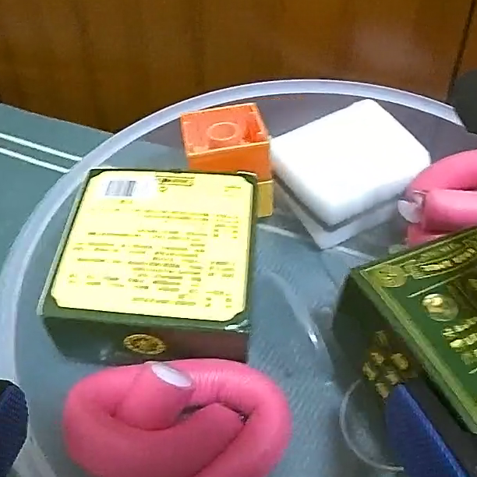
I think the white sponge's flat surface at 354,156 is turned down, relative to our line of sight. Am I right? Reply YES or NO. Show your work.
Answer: Normal (right, down, forward): x=-0.08, y=-0.57, z=-0.82
Result: NO
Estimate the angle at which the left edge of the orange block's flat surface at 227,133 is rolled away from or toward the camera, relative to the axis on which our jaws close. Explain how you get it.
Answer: Normal (right, down, forward): x=-0.04, y=-0.62, z=-0.78
Line between the fingertips: x=1.00, y=0.01, z=0.08
Result: 6° away
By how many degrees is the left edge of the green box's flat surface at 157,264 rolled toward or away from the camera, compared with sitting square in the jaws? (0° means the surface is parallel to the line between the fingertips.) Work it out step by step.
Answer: Normal (right, down, forward): x=0.02, y=-0.62, z=-0.78
Line between the fingertips: x=1.00, y=0.01, z=0.08
Result: 3° away
